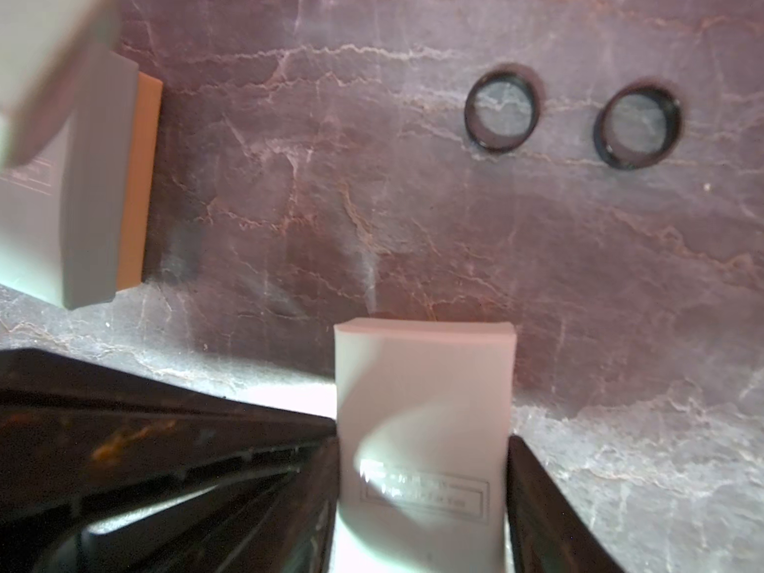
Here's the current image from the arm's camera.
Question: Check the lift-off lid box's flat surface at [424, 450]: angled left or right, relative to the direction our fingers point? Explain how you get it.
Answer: Normal (right, down, forward): x=-0.30, y=0.04, z=-0.95
Fingers: x=0.10, y=-0.49, z=0.87
Result: left

